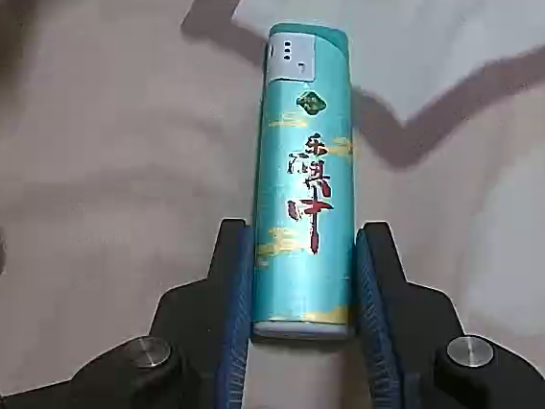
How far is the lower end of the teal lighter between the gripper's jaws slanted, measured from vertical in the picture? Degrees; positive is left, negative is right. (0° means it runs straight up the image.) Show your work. Ends: lower 295,341; upper 317,24
Result: 4
